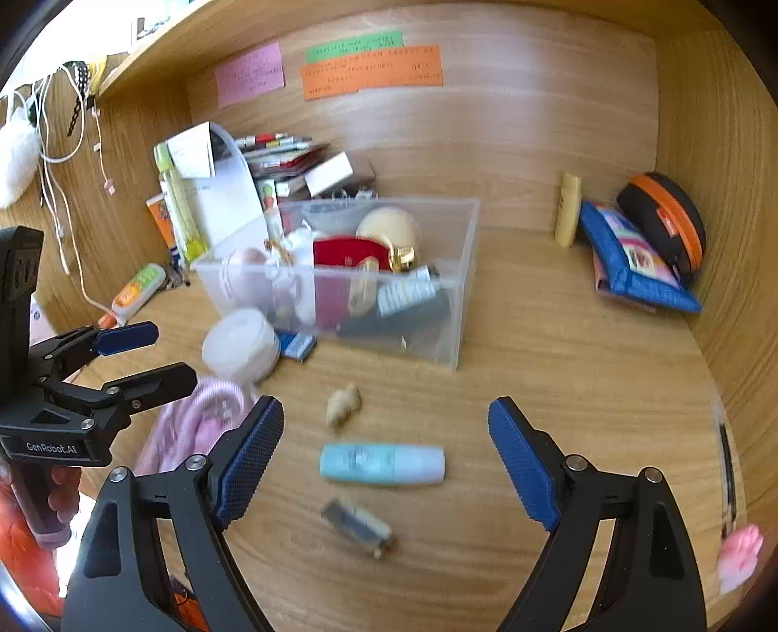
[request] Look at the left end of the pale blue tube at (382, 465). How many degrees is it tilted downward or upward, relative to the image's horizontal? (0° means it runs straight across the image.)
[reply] upward by 2 degrees
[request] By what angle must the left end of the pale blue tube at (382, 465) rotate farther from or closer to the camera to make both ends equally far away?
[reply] turn it closer to the camera by 9 degrees
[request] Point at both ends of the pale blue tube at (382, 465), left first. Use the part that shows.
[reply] (320, 461) and (444, 465)
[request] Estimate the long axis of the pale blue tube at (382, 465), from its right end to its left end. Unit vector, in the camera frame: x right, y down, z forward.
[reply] [-0.99, 0.04, 0.13]
